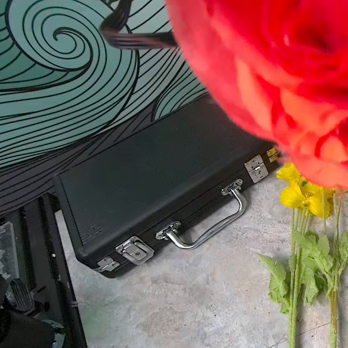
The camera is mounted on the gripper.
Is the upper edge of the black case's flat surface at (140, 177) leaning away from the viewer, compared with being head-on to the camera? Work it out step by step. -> Normal (right, down, forward): (-0.48, -0.67, -0.57)
Result: Yes
